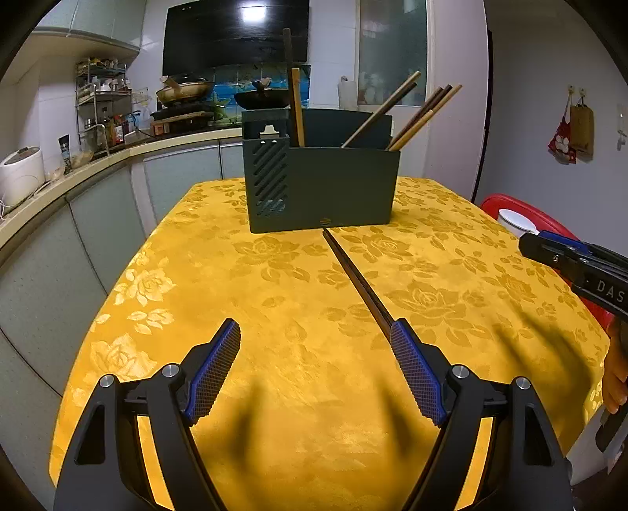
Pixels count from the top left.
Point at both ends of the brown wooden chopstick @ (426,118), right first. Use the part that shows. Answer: (461,84) and (391,152)
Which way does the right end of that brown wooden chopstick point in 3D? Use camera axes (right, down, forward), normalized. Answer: [0.64, -0.63, -0.44]
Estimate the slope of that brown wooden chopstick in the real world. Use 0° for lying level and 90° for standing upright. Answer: 52 deg.
